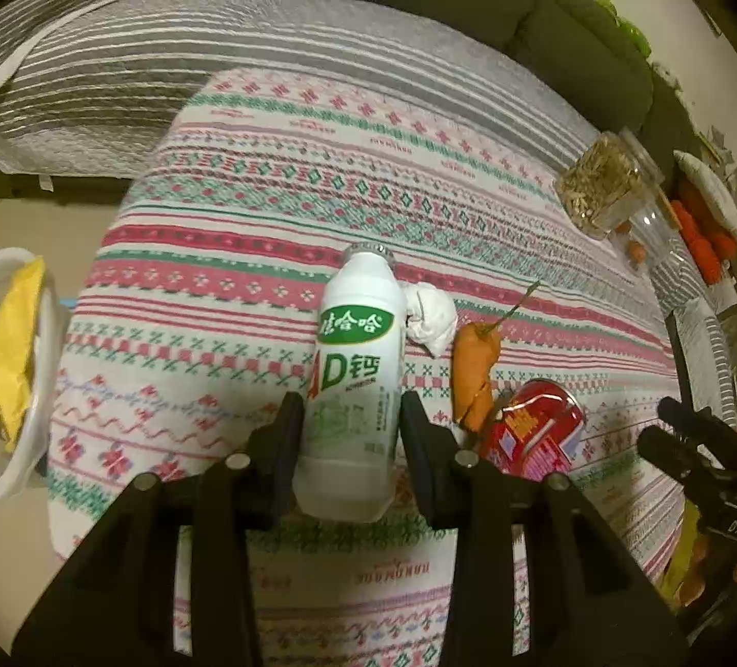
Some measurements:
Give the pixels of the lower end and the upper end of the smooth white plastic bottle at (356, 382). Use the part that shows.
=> (341, 521) and (370, 242)
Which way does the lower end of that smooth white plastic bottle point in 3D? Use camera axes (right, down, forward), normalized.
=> x=-0.08, y=0.92, z=-0.39
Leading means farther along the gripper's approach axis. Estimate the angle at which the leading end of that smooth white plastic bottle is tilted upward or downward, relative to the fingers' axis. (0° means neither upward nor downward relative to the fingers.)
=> Up by 50°
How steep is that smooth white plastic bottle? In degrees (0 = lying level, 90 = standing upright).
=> 1°
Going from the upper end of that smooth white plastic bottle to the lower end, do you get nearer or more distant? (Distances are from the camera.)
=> Nearer
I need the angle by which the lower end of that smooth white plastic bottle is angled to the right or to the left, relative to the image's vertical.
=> Left by 6°
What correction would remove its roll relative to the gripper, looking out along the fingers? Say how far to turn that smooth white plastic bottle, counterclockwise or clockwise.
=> Turn it CCW by 8°
